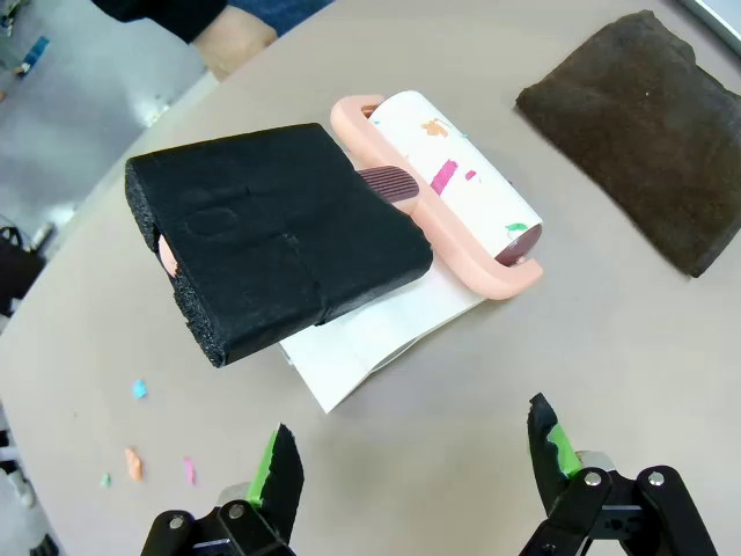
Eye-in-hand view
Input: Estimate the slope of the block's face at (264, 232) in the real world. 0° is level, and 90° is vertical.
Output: 40°
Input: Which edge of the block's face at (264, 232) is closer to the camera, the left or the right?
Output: left
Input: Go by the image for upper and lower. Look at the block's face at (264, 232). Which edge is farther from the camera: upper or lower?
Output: upper
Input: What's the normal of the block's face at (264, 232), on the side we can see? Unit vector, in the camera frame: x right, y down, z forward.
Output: [0.39, -0.50, -0.77]
